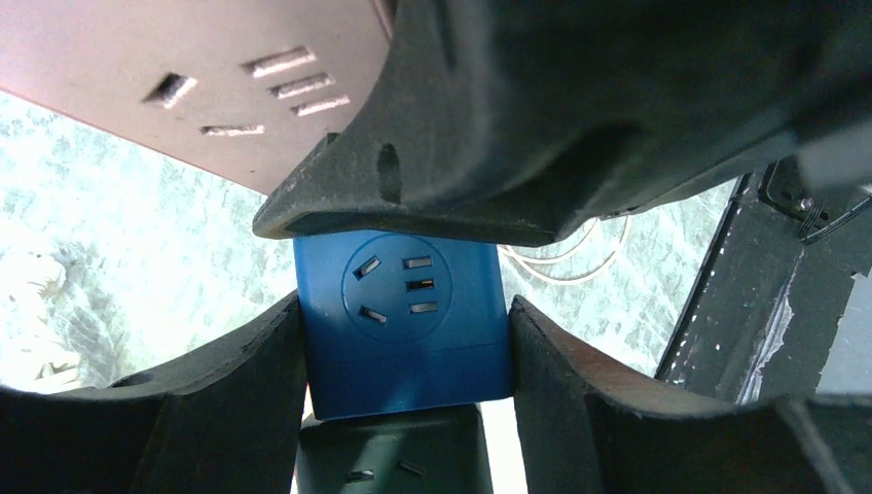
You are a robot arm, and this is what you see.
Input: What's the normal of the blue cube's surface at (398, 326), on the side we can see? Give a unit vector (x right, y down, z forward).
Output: (-0.01, -0.06, -1.00)
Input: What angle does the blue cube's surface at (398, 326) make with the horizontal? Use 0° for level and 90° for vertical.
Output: 6 deg
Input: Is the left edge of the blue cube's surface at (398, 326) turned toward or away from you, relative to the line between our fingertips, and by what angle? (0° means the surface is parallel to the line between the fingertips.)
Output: 0 deg
